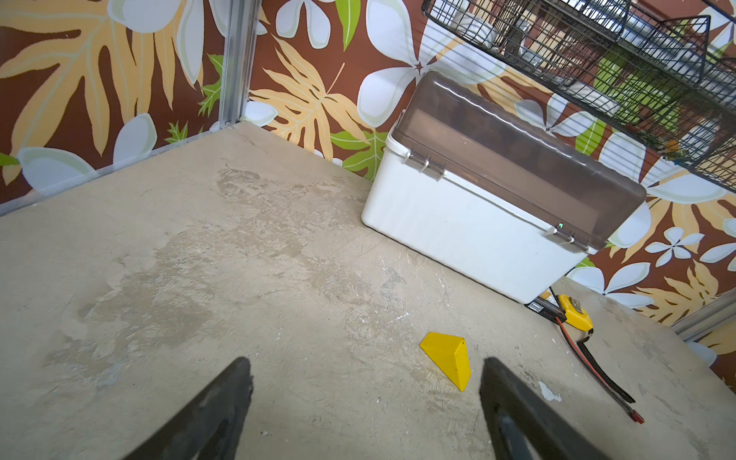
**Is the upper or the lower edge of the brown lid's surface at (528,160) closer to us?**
the upper edge

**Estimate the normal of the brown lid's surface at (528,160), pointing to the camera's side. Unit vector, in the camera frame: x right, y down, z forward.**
x=-0.18, y=0.47, z=-0.86

